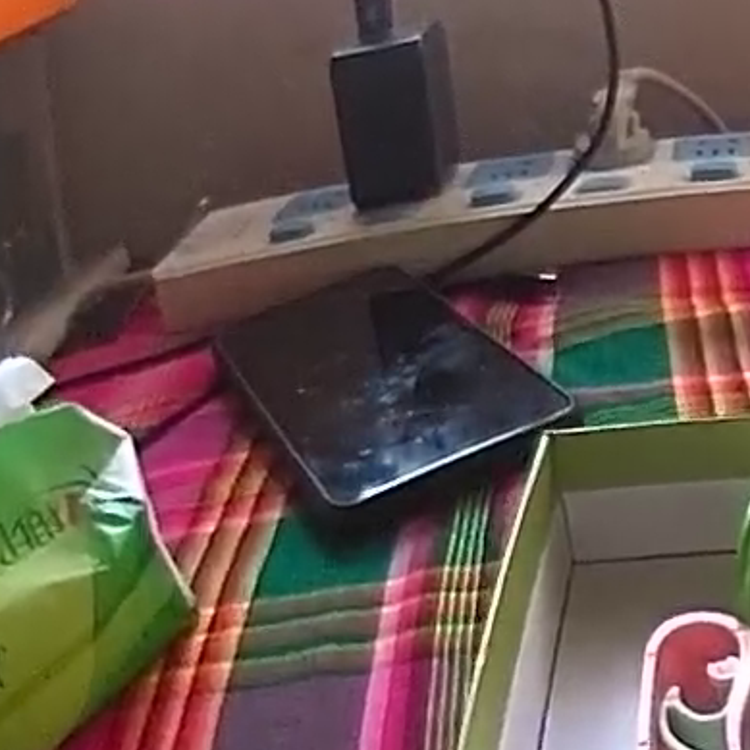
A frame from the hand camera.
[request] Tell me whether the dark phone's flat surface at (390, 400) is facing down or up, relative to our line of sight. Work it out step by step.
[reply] Normal (right, down, forward): (-0.23, -0.88, -0.42)
Result: up
